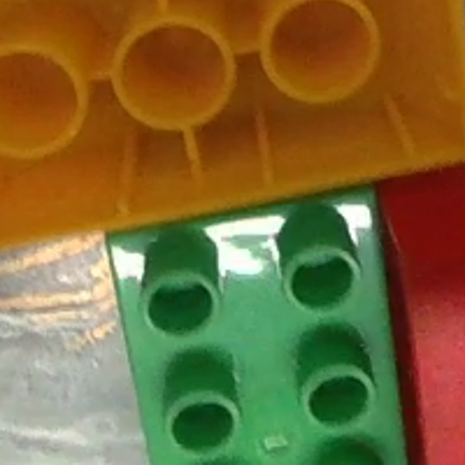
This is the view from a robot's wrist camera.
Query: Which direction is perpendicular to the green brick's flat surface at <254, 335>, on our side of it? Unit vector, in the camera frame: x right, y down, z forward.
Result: [0.01, 0.51, -0.86]
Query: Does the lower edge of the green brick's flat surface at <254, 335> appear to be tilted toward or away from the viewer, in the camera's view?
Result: Away from the viewer.
